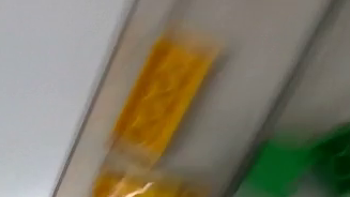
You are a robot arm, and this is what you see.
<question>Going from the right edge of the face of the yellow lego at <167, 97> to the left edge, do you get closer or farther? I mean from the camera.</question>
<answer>Farther.</answer>
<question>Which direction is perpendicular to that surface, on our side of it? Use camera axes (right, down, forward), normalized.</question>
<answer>(-0.18, -0.13, -0.98)</answer>
